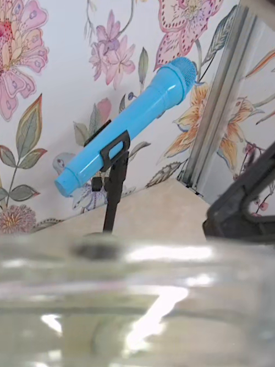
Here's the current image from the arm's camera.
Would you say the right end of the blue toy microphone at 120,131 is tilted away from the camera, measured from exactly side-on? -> yes
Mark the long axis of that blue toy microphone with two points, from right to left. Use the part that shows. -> 193,63 and 58,190
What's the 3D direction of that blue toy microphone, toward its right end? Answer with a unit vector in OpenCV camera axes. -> x=0.68, y=-0.58, z=0.44
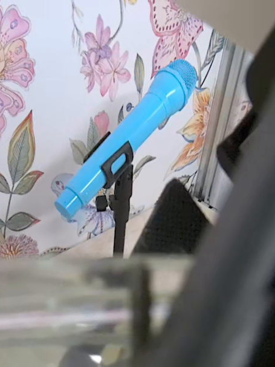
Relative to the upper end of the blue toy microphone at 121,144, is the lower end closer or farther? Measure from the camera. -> closer
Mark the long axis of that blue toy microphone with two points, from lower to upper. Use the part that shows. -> 60,213 and 191,65
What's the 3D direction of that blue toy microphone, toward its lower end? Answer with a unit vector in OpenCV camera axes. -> x=-0.62, y=0.63, z=-0.46
